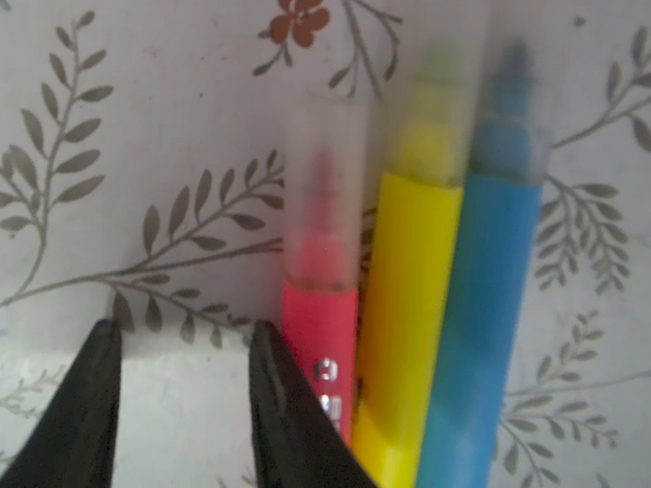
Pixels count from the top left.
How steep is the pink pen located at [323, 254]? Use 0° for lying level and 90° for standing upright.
14°

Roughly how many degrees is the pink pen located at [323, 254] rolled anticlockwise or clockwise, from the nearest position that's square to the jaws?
clockwise by 1°

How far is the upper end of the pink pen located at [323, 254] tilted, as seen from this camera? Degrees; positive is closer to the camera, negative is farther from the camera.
14

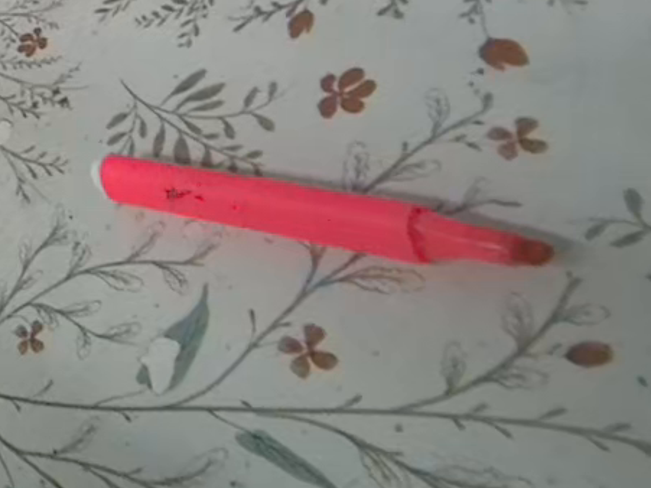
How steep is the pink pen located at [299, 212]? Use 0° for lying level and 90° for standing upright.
2°

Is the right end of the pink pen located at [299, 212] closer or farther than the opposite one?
closer

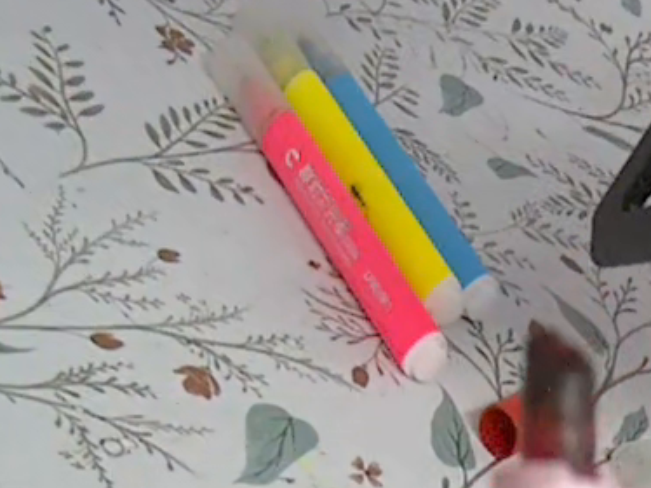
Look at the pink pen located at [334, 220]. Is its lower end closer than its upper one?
yep

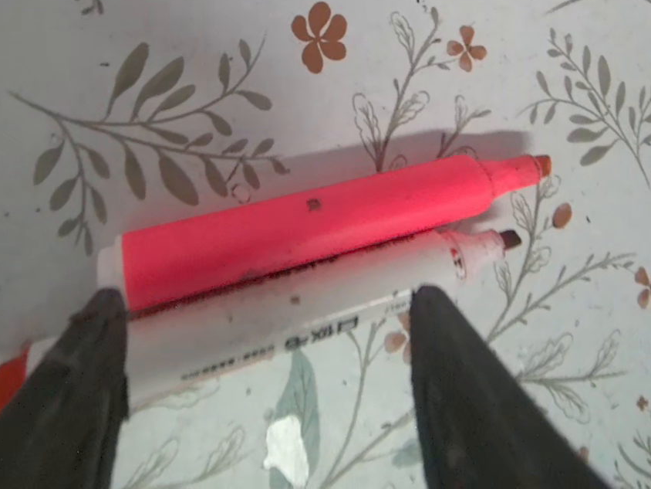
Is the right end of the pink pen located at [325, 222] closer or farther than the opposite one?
farther

